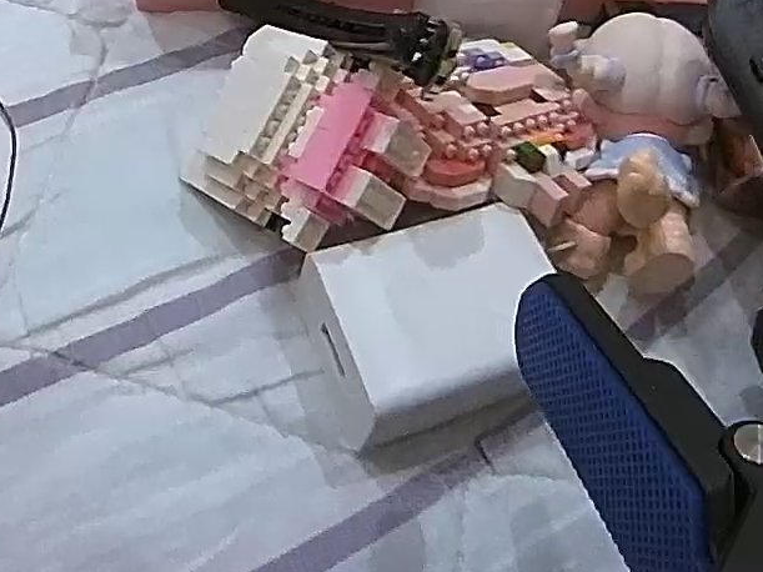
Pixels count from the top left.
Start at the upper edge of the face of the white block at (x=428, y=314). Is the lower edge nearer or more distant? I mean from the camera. Nearer.
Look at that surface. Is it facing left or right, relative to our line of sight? Right.
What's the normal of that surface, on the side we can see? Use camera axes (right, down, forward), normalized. (0.20, -0.48, -0.85)
